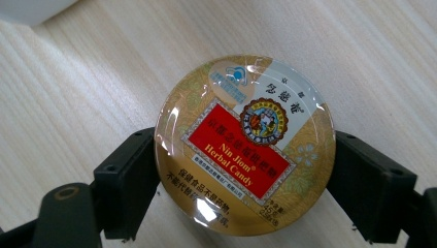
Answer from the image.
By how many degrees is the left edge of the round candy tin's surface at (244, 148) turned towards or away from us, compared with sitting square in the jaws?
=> 0°
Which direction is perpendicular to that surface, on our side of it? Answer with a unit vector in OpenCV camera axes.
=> (0.01, 0.00, -1.00)
